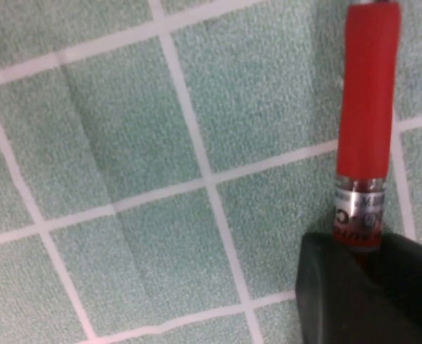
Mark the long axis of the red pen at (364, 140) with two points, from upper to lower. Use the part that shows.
(375, 2) and (354, 270)
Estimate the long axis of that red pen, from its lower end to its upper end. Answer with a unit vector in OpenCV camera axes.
x=0.00, y=-0.98, z=-0.22
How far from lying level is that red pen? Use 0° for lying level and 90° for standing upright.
3°
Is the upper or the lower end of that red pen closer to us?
Upper
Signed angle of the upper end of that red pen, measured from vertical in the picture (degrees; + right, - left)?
4
